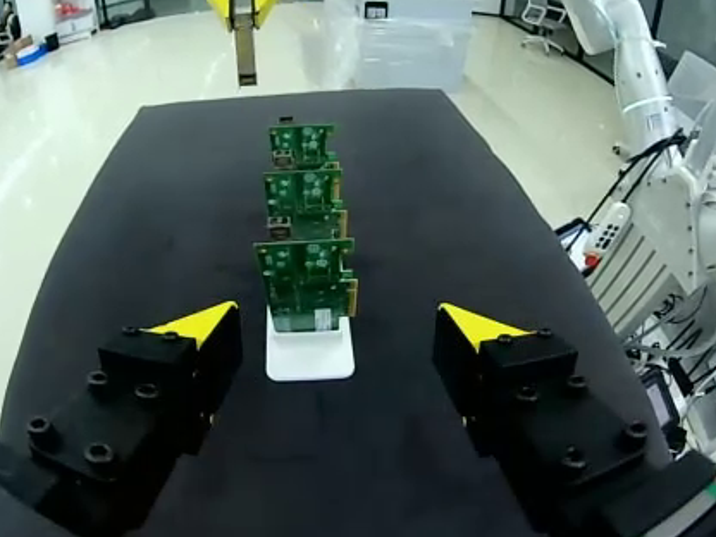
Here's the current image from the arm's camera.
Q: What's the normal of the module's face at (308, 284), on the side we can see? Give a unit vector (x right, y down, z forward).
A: (0.15, 0.77, -0.62)
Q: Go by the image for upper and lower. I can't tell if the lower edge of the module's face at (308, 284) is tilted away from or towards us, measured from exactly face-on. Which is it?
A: away from us
